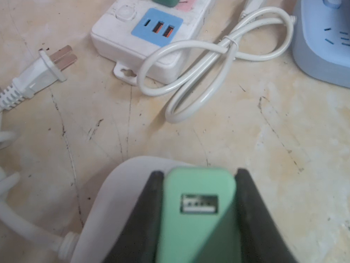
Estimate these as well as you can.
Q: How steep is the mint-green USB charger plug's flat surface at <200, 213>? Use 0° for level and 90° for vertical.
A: 9 degrees.
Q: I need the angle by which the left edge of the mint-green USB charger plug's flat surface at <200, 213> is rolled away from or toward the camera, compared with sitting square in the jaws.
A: Toward the camera by 4 degrees.
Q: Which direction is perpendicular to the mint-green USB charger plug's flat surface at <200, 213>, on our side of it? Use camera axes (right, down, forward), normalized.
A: (-0.02, -0.18, -0.98)
